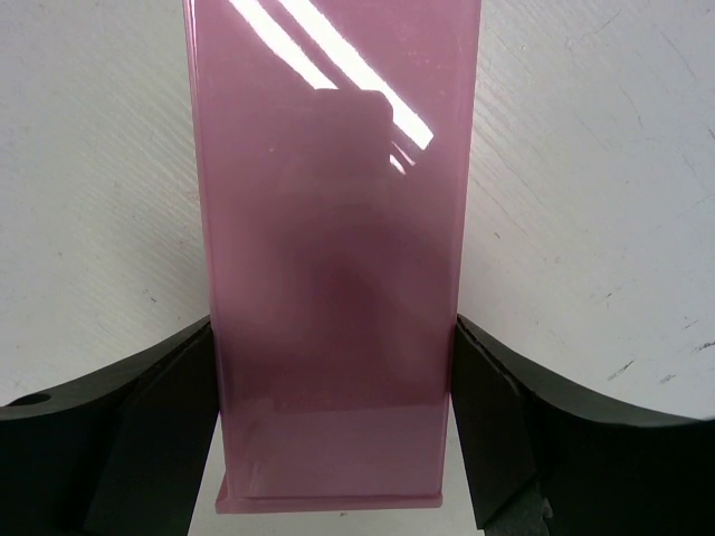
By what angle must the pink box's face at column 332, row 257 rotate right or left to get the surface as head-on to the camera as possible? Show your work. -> Normal (right, down, forward): (0.07, 0.21, -0.98)
Result: Turn it left by 1 degree
